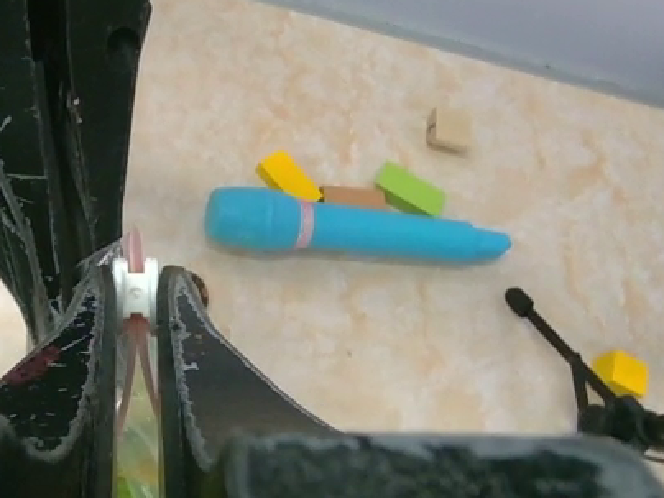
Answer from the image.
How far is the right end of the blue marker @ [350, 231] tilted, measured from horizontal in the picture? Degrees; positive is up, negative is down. -7
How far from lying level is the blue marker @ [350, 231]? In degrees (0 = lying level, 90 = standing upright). 4 deg
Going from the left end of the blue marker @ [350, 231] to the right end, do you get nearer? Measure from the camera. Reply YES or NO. NO
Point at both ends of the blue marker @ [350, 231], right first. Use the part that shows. [509, 249] and [206, 214]
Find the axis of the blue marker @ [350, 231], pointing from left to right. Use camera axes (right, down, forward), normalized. (0.90, 0.09, 0.43)
